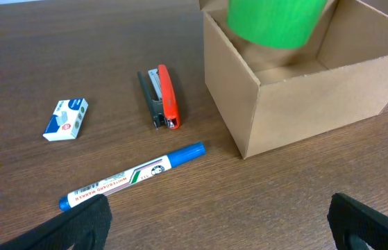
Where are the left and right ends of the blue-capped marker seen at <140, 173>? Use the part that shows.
<58, 204> and <204, 148>
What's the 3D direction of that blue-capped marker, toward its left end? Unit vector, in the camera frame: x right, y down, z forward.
x=-0.92, y=0.32, z=-0.21
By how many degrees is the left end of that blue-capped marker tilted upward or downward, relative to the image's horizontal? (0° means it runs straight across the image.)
21 degrees down
